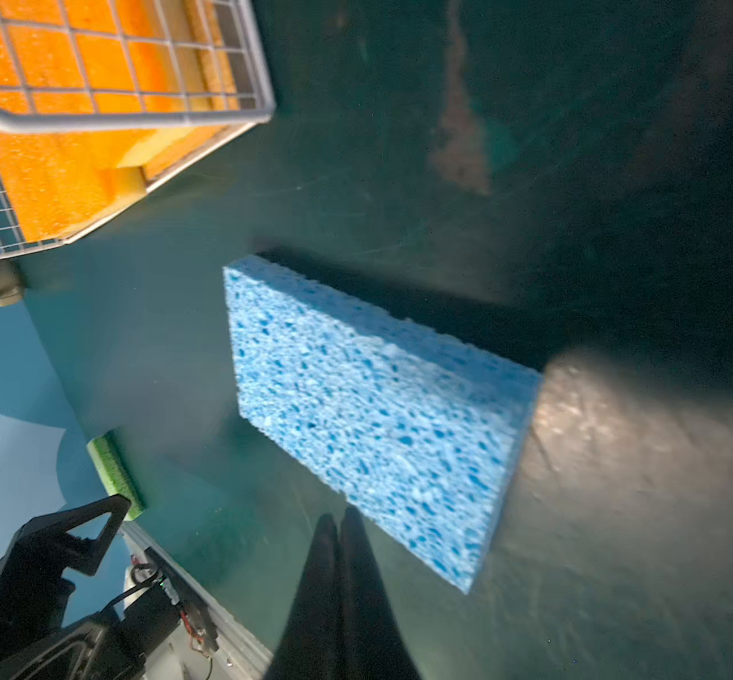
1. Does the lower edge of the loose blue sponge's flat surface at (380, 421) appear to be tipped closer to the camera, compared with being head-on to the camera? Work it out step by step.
Normal (right, down, forward): (-0.57, 0.37, -0.73)
Result: no
